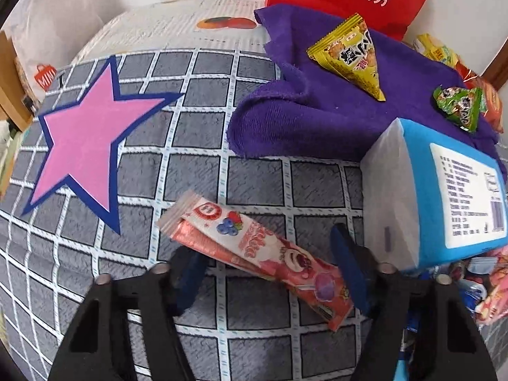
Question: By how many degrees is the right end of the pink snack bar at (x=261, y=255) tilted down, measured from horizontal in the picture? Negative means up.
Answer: 28

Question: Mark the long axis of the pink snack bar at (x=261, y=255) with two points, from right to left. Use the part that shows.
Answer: (x=356, y=298) and (x=172, y=199)

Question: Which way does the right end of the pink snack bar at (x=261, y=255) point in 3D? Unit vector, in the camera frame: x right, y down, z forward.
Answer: [0.86, 0.52, 0.00]

